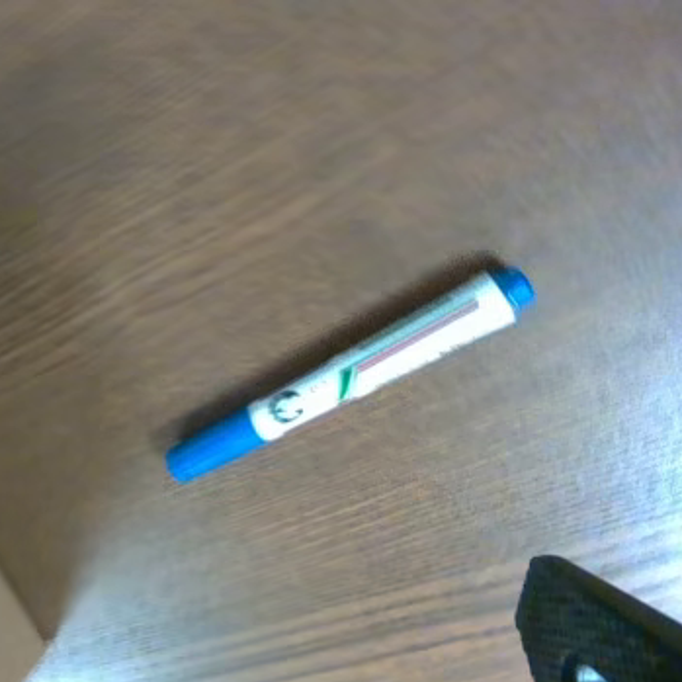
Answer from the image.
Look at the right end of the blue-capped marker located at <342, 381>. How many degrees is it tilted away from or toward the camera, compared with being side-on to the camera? 10 deg toward the camera
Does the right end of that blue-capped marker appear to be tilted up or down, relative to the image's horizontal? Up
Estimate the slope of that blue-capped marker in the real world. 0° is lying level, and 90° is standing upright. 0 deg
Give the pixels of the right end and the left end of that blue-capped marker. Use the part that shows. <530, 284> and <169, 470>
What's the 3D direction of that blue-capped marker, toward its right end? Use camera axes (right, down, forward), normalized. [0.87, -0.47, -0.13]
